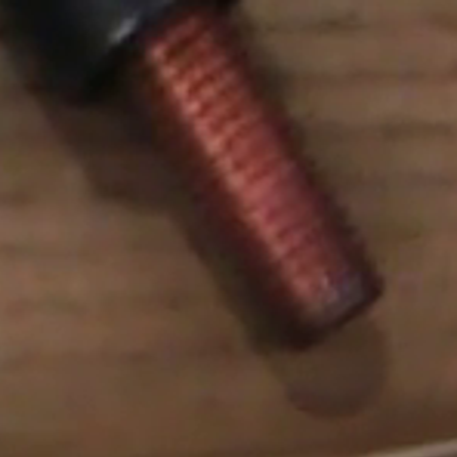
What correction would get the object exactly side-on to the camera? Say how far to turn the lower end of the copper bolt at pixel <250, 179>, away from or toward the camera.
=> turn it toward the camera by 5 deg
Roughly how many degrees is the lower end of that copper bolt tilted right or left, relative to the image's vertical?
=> right by 32 deg
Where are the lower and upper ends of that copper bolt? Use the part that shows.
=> <341, 326> and <155, 26>
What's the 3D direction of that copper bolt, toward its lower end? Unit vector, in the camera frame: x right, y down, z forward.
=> [0.55, 0.83, 0.11]
